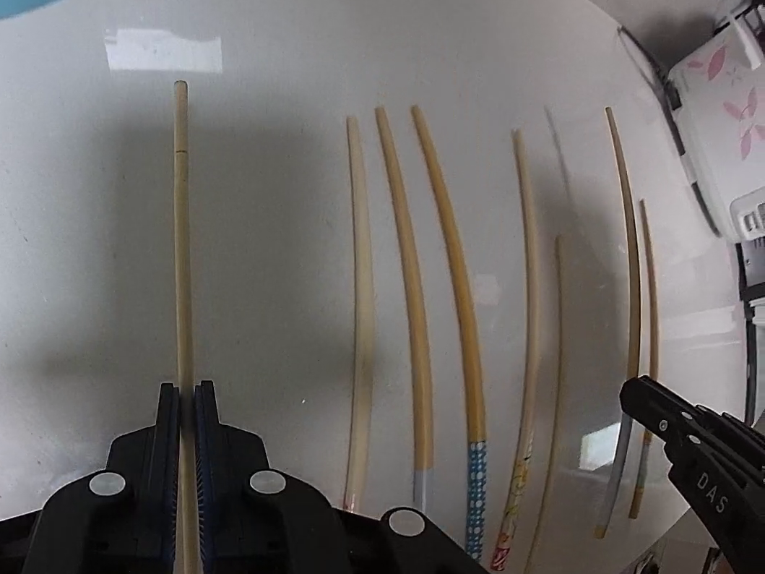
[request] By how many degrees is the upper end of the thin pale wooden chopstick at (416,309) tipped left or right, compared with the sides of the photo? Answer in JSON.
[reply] {"direction": "left", "degrees": 6}
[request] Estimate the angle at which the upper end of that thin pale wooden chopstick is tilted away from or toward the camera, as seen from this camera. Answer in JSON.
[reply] {"direction": "away", "degrees": 5}
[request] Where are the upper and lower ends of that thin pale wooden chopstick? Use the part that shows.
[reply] (377,107) and (421,513)
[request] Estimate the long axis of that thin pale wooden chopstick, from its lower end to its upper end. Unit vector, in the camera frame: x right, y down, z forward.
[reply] [-0.12, -0.98, 0.12]
